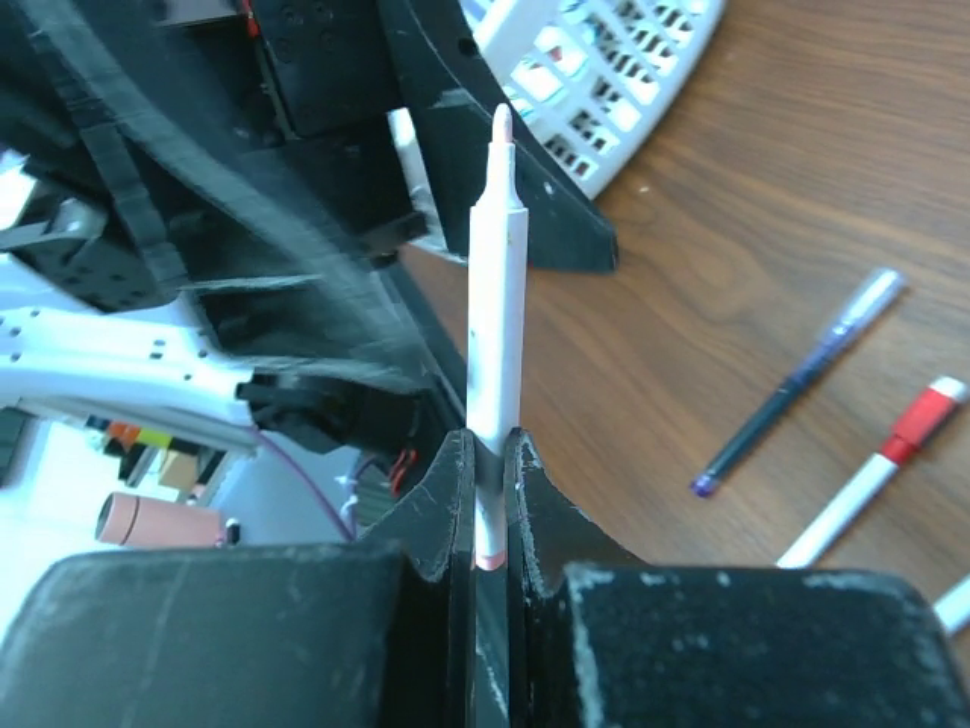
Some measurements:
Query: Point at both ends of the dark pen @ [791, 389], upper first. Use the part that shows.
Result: [896, 271] and [697, 494]
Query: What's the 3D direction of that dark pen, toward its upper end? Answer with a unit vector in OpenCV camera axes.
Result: x=0.56, y=-0.79, z=-0.27
